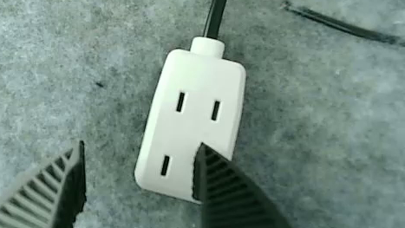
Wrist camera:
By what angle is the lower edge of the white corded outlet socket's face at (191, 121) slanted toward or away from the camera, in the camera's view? 2 degrees away from the camera
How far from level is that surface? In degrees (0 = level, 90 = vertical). 5 degrees
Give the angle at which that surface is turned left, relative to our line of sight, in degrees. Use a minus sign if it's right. -1
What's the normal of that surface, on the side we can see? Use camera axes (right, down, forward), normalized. [0.05, 0.01, -1.00]
